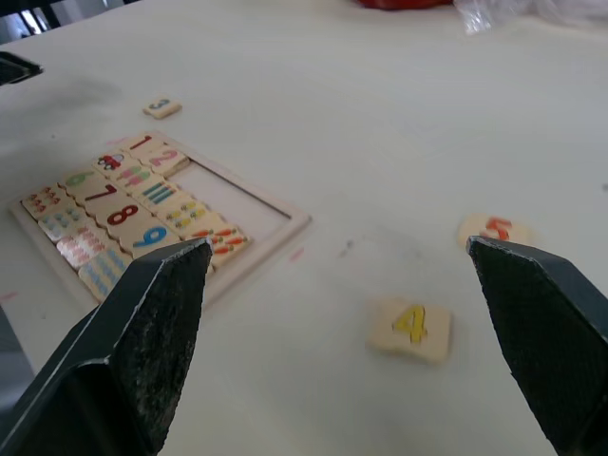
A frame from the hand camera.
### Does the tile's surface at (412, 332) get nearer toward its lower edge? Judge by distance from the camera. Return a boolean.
true

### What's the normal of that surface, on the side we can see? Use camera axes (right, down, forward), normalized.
[-0.14, -0.71, -0.70]

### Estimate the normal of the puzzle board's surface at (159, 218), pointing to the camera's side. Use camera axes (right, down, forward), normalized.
[-0.10, -0.70, -0.71]

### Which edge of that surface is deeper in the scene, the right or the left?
left

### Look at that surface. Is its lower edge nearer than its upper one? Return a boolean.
true

